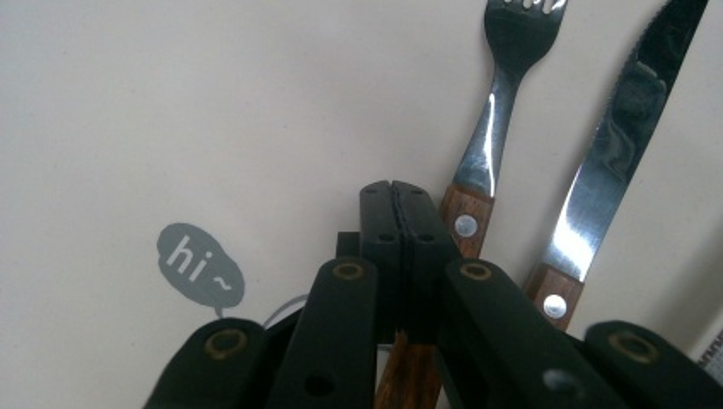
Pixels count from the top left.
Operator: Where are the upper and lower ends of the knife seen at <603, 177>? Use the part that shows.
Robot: <684, 0> and <540, 319>
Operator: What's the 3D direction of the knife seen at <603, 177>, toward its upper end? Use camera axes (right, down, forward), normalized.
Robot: [0.47, -0.88, 0.11]
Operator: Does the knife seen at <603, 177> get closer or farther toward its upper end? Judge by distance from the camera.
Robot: farther
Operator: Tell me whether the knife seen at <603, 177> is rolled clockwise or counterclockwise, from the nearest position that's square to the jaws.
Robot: clockwise
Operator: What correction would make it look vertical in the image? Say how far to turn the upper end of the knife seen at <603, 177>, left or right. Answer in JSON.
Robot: {"turn": "left", "degrees": 24}
